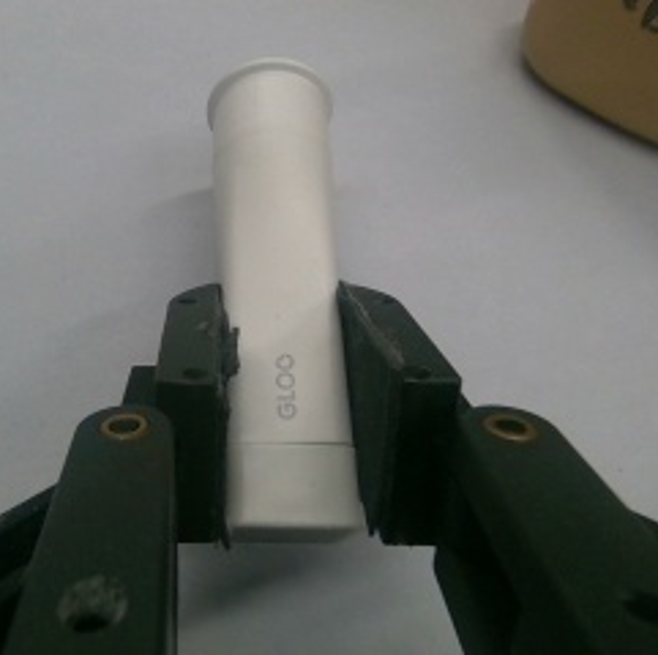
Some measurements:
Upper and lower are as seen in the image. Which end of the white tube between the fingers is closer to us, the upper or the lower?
Lower.

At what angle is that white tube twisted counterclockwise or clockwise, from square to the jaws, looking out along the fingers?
Counterclockwise by 1°.

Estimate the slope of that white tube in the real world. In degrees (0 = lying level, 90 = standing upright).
6°.

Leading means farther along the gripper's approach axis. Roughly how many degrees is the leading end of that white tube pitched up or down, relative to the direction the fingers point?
Up by 48°.

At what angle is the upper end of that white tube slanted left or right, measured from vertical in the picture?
Left by 3°.

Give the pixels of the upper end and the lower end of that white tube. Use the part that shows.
(265, 59) and (294, 537)

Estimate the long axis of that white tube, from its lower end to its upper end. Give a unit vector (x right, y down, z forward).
x=-0.09, y=-0.91, z=0.41

